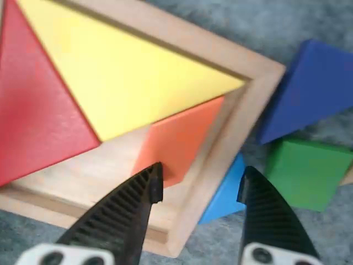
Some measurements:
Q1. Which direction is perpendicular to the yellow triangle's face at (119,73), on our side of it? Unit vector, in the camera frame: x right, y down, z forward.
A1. [-0.04, 0.39, -0.92]

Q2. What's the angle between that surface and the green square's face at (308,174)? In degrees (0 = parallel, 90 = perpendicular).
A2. 0°.

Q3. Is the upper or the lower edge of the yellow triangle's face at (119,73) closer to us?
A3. Upper.

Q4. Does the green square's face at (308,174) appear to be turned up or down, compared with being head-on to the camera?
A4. Down.

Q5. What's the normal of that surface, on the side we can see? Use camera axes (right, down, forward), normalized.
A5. [-0.03, 0.39, -0.92]

